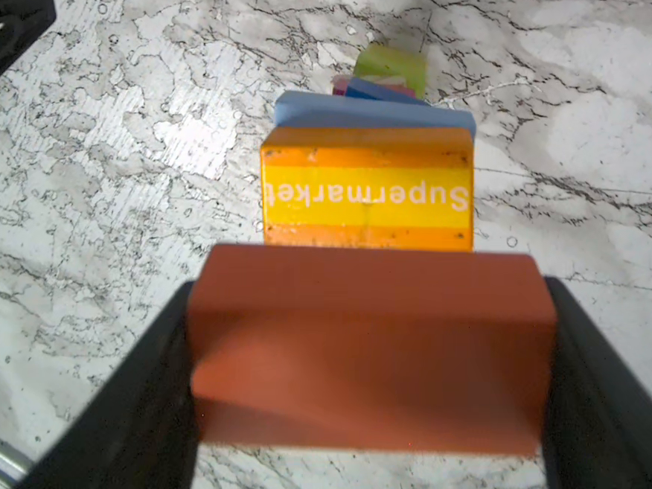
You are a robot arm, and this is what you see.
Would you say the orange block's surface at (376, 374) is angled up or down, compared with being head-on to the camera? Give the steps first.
Normal (right, down, forward): [-0.08, 0.59, -0.80]
Result: Down
